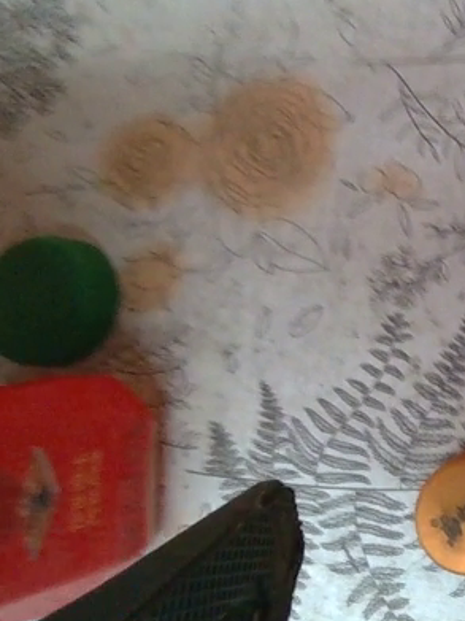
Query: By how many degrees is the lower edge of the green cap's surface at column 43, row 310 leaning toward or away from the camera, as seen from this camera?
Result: 0 degrees
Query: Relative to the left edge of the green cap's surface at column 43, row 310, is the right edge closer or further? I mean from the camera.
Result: closer
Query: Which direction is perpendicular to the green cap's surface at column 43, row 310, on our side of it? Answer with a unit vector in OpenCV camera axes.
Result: (-0.54, 0.00, -0.84)
